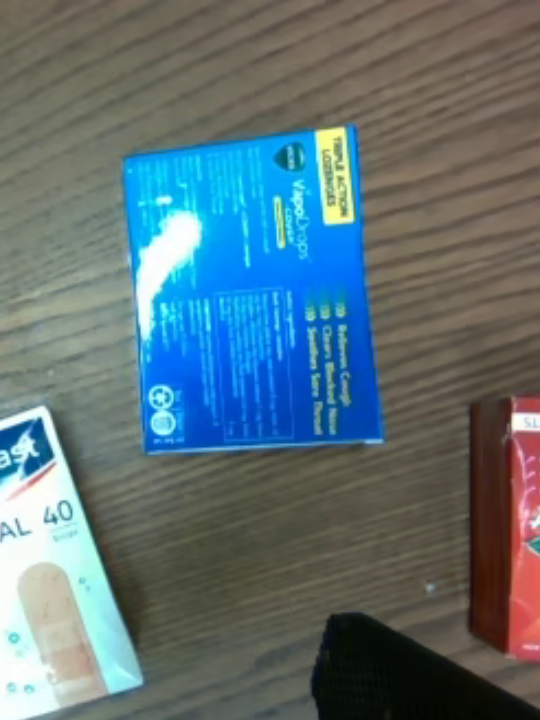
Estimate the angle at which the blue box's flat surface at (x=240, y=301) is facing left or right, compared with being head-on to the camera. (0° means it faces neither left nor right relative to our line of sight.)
8° right
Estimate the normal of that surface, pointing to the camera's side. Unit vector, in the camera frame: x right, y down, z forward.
x=0.17, y=-0.06, z=-0.98
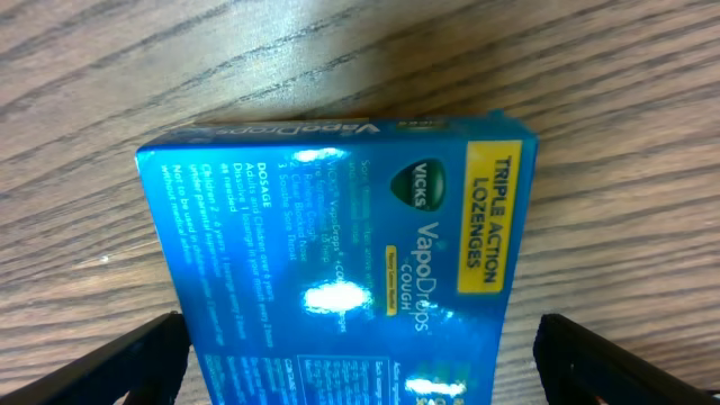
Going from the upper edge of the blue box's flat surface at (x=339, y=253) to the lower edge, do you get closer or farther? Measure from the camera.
farther
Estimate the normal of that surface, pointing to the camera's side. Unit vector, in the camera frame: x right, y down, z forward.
x=-0.05, y=0.40, z=-0.92
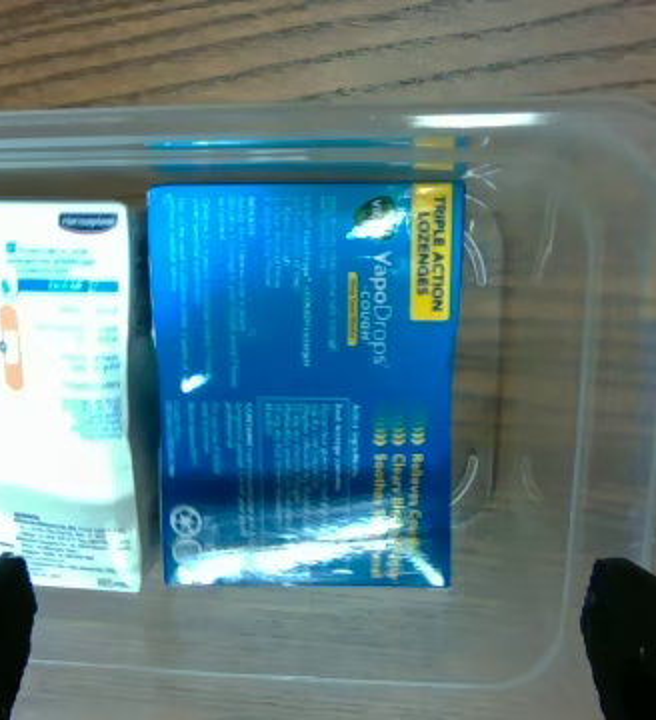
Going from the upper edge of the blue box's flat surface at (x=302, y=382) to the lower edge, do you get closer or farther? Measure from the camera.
farther
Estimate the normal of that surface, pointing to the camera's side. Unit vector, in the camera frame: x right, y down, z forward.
x=0.03, y=0.19, z=-0.98
